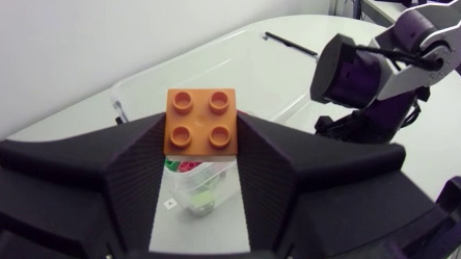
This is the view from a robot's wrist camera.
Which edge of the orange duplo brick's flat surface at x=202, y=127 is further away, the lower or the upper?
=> upper
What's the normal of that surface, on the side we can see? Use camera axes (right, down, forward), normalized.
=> [0.11, -0.20, -0.97]
